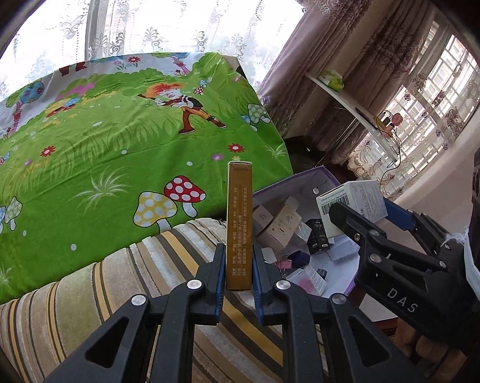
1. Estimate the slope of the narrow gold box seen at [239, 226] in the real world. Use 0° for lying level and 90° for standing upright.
15°.
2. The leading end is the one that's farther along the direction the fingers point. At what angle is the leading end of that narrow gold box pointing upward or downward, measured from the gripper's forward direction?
Up by 57°.
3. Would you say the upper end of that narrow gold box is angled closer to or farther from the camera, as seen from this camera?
Farther.
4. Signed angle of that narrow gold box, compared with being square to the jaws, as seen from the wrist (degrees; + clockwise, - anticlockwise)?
1
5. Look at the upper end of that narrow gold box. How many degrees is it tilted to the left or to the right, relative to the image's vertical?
0°.
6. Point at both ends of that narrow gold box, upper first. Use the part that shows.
[240, 160] and [239, 291]
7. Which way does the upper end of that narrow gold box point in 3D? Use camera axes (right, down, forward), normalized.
(0.01, -0.94, 0.35)
